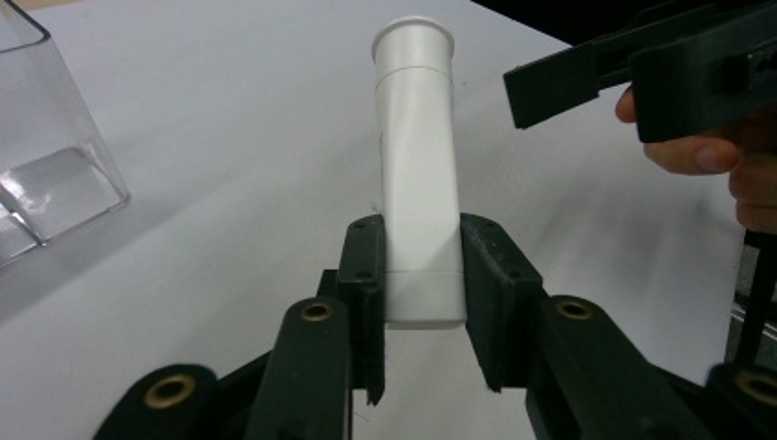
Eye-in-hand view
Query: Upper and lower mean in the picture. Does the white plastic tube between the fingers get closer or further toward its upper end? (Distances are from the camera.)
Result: further
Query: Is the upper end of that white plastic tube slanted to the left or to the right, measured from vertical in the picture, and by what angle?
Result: 3 degrees left
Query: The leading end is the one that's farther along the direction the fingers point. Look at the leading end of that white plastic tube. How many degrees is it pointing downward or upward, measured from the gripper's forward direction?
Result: 52 degrees up
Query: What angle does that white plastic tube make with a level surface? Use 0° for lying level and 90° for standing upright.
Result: 19 degrees
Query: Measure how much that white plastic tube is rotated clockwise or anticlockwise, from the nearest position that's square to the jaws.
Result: 2 degrees anticlockwise
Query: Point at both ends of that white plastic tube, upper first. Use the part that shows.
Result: (x=409, y=16) and (x=427, y=328)
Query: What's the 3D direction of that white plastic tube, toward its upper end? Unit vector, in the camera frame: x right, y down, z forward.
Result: [-0.02, -0.93, 0.36]
